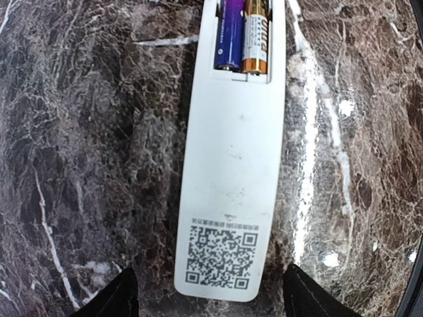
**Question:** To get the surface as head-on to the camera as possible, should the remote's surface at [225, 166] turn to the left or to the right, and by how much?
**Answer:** Turn it 1° right

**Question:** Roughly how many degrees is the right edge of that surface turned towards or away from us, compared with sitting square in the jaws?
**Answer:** 6° towards

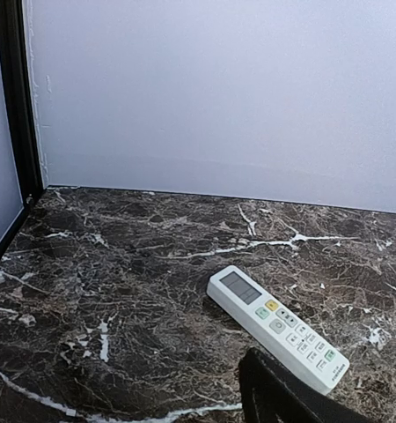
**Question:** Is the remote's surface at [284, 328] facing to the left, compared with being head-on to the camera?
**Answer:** No

